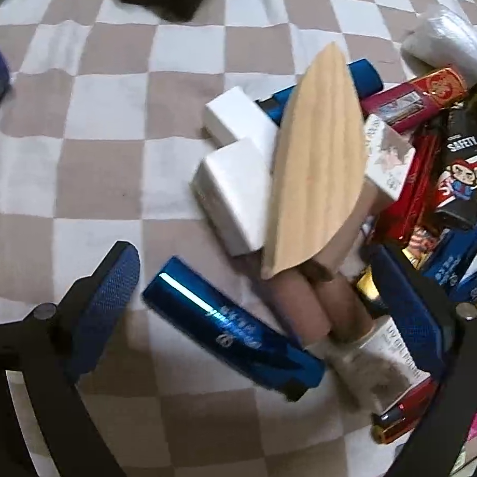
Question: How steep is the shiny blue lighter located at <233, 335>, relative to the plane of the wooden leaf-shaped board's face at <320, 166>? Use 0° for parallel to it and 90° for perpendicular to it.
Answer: 3 deg

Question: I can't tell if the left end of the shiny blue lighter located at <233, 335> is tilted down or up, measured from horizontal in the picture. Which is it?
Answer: up

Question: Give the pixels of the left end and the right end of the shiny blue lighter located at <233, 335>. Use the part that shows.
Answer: <155, 275> and <316, 387>

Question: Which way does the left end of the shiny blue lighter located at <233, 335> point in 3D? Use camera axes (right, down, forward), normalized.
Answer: x=-0.77, y=-0.63, z=-0.07

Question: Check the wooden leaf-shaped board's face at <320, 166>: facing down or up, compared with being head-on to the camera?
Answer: up

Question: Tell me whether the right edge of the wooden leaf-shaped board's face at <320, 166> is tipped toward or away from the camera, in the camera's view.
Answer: away from the camera

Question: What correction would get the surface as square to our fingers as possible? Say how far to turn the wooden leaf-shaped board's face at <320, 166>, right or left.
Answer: turn it left by 17 deg

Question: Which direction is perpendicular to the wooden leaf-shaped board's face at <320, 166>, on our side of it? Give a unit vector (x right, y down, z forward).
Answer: x=0.22, y=-0.07, z=-0.97

